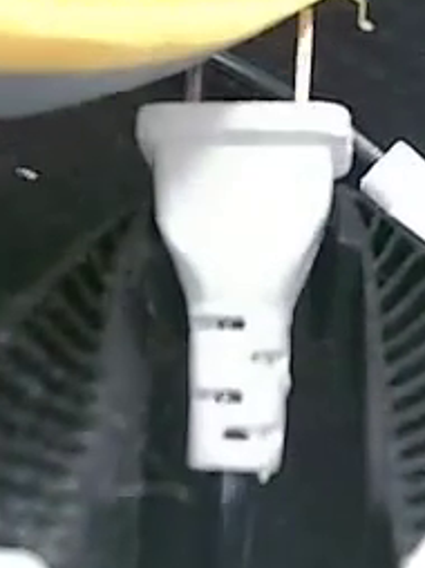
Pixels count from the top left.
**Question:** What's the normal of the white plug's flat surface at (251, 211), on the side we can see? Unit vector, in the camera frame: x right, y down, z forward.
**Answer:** x=-0.11, y=-0.09, z=-0.99

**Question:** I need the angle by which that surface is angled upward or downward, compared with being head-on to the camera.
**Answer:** 9° upward

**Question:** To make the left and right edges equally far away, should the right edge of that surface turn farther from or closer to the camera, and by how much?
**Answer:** Turn it 4° farther from the camera

